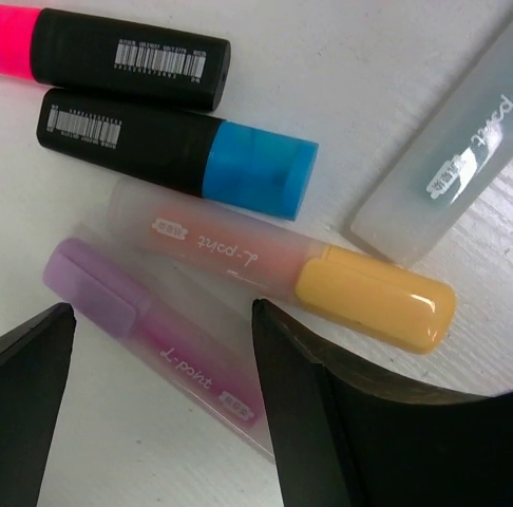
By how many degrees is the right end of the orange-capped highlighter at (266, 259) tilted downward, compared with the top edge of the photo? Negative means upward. 21
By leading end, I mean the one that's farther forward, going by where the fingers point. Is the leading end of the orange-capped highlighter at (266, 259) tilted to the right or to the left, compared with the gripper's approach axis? Left.
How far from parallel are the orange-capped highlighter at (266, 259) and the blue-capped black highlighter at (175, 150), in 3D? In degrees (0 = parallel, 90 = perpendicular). 2°.
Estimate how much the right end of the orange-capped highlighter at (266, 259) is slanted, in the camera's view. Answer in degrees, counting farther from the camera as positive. -9
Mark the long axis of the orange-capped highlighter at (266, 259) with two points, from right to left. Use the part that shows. (447, 328) and (110, 200)
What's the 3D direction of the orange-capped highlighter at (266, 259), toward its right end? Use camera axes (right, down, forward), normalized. (0.92, 0.35, -0.15)
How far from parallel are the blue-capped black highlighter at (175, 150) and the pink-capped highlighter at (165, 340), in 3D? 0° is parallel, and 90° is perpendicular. 20°.
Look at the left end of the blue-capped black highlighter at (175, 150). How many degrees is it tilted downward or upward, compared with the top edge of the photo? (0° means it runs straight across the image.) 15° up.
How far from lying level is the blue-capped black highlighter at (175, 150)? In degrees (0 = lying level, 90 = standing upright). 2°.
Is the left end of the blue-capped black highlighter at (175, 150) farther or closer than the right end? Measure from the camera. Farther.
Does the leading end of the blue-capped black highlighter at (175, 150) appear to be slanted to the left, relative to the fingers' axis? Yep.
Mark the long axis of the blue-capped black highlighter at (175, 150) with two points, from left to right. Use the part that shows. (39, 114) and (306, 185)
